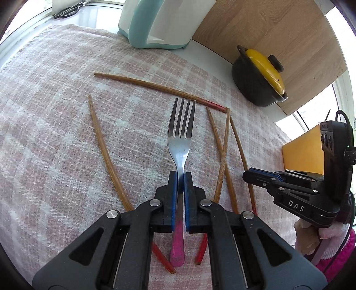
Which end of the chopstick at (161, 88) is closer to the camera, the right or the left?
left
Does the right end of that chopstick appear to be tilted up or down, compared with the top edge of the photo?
down
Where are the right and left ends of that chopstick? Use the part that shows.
(226, 110) and (94, 73)
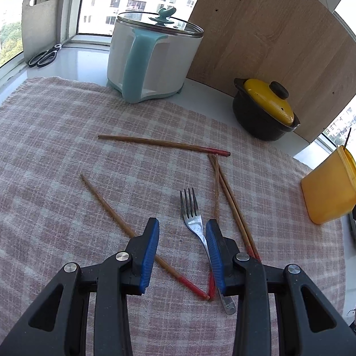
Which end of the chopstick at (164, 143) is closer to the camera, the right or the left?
left
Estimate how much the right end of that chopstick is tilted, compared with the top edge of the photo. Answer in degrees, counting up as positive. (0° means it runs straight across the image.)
-8
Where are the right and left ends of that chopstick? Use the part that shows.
(230, 154) and (97, 136)
